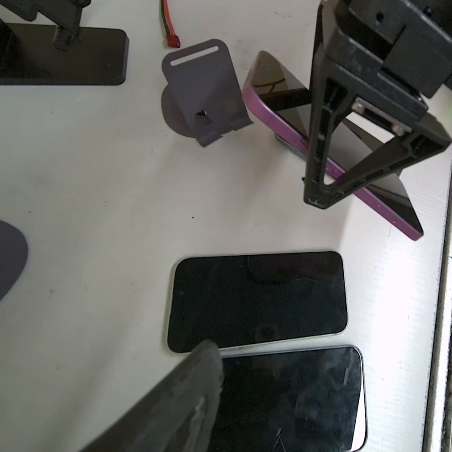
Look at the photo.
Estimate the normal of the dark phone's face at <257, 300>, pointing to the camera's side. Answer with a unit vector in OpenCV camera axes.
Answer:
[-0.13, -0.31, -0.94]
